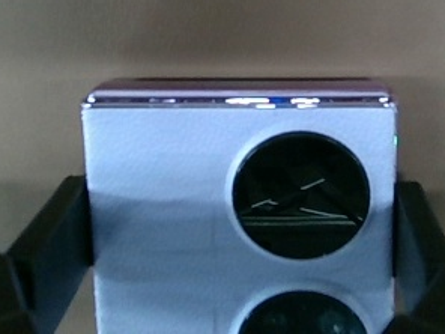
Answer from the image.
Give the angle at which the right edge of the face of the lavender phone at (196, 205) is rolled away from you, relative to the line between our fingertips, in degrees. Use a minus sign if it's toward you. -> -4
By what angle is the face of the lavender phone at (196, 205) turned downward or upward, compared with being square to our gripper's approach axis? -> 0°.
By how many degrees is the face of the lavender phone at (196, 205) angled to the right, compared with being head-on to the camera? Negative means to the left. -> -13
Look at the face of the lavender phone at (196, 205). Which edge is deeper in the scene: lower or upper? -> The lower edge.
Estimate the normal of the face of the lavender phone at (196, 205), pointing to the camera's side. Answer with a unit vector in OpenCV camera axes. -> x=-0.17, y=0.39, z=-0.90
